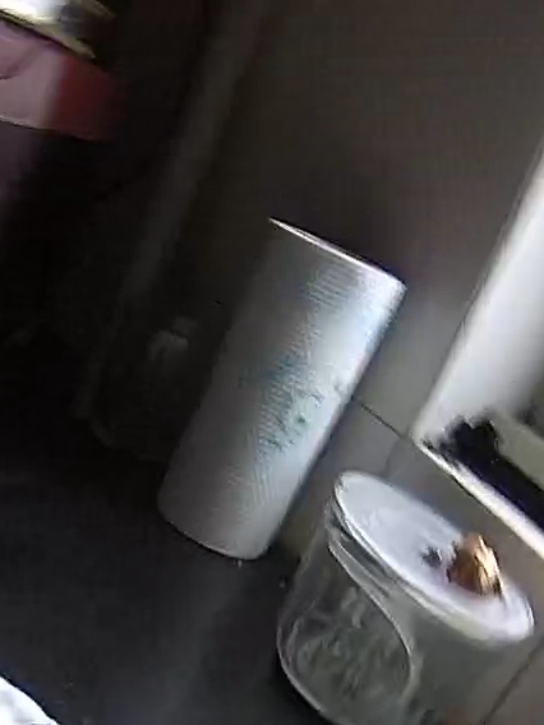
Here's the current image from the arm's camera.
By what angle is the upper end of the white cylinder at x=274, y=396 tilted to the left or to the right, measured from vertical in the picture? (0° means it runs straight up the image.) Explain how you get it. Ends: upper x=335, y=246; lower x=209, y=547
Result: right by 23°
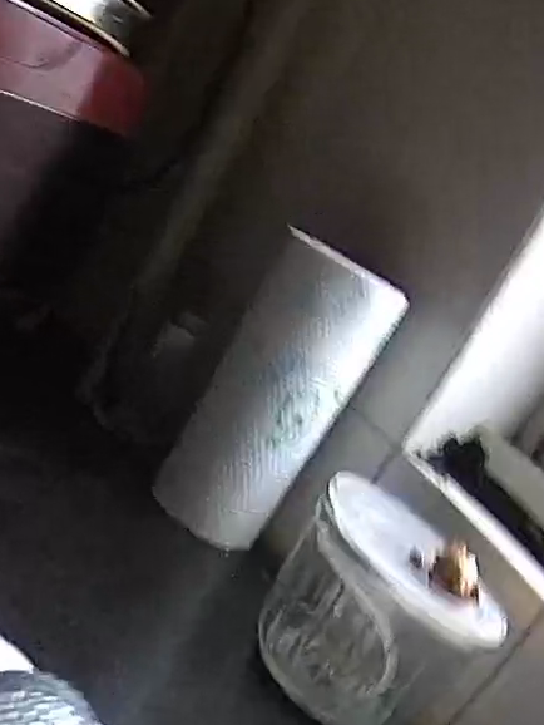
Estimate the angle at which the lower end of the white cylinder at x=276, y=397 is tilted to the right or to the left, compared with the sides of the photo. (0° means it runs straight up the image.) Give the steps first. Ends: lower x=192, y=532; upper x=358, y=264
Result: left by 32°
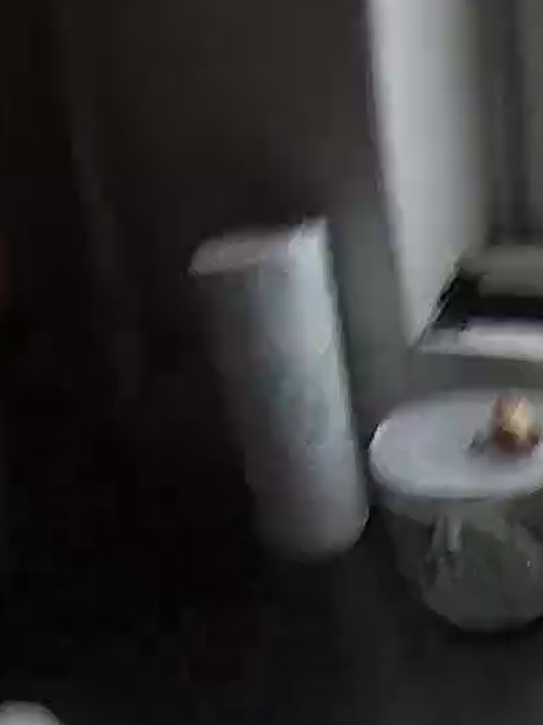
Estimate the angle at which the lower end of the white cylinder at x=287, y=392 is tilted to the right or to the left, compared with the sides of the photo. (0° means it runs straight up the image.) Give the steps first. Ends: lower x=324, y=556; upper x=257, y=227
Result: right by 12°
